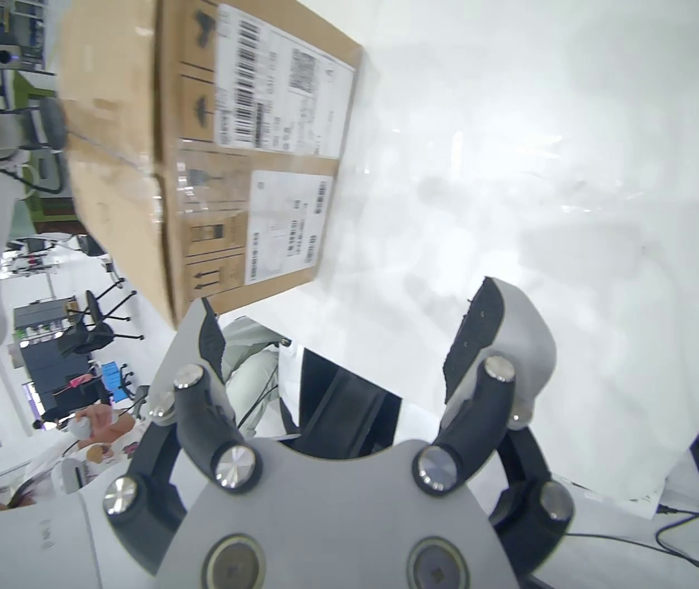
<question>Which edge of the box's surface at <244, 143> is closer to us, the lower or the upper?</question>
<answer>Upper.</answer>
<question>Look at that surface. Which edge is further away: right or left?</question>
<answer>Right.</answer>
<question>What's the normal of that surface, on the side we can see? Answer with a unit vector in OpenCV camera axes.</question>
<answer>[0.78, 0.46, -0.42]</answer>
